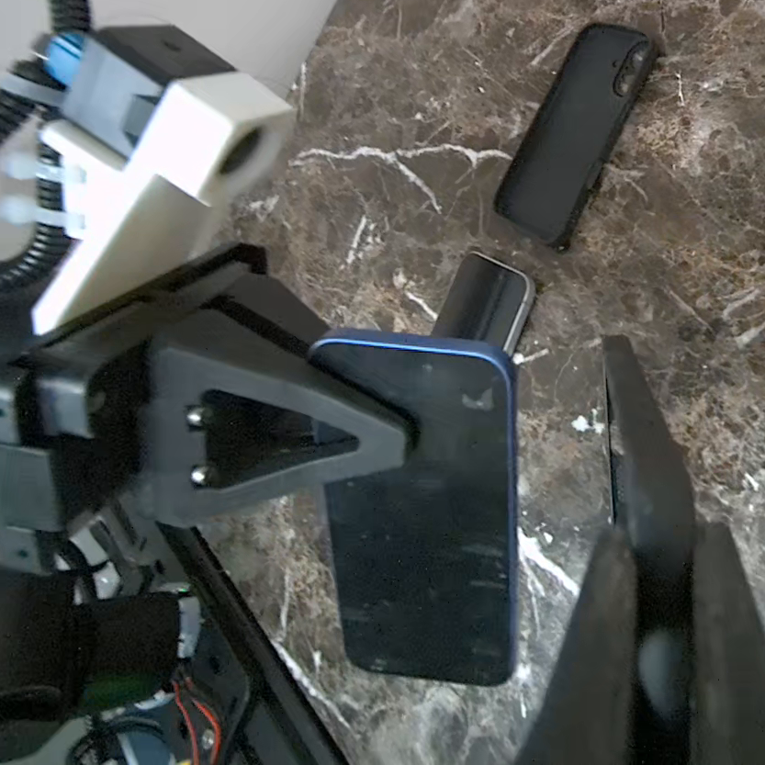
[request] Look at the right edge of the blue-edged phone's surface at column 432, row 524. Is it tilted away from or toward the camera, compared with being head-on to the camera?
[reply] Toward.
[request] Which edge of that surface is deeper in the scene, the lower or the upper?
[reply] Lower.
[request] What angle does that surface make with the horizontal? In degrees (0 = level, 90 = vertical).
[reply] 44°.
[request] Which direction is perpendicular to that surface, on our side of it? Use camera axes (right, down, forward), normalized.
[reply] x=-0.44, y=0.50, z=-0.75
